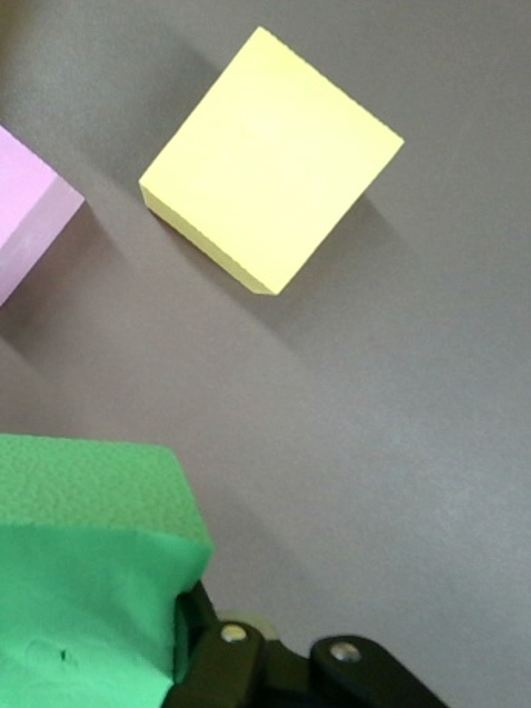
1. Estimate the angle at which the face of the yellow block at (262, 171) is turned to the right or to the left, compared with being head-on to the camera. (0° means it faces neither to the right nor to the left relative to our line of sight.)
right by 7°
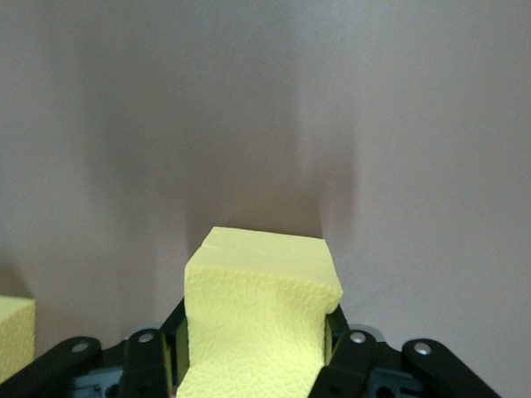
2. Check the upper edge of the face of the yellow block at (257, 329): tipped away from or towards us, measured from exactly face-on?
towards
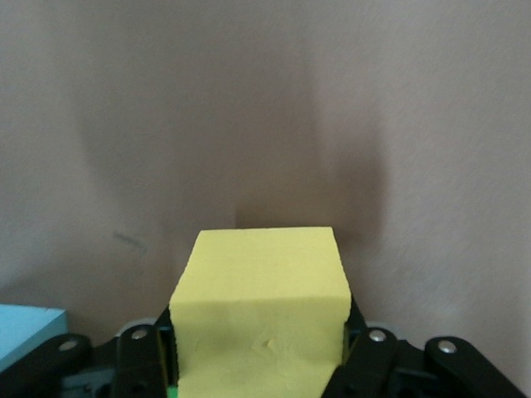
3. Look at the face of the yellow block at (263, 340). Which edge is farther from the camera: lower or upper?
lower
